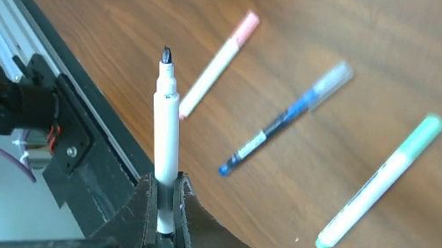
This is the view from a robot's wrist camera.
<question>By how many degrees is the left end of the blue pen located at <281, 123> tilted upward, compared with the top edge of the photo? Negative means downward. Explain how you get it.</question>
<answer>Ends: left <219, 172>; right <350, 67>
Result: -39</answer>
